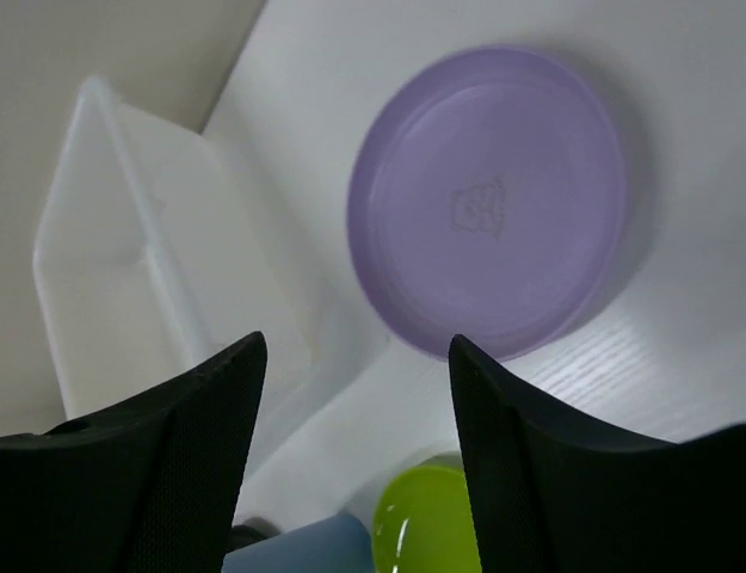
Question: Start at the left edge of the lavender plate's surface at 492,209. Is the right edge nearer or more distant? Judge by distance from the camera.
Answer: Nearer

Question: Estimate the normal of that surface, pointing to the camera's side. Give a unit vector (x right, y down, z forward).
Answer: x=-0.67, y=0.02, z=-0.75

